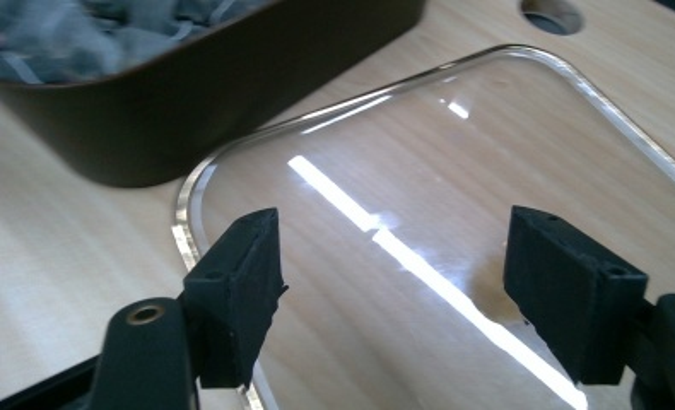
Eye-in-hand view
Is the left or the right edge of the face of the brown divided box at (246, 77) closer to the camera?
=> left
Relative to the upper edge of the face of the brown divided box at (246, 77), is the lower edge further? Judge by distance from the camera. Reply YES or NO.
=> YES
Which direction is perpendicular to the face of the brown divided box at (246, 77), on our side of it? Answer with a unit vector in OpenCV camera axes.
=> (0.71, 0.64, -0.31)
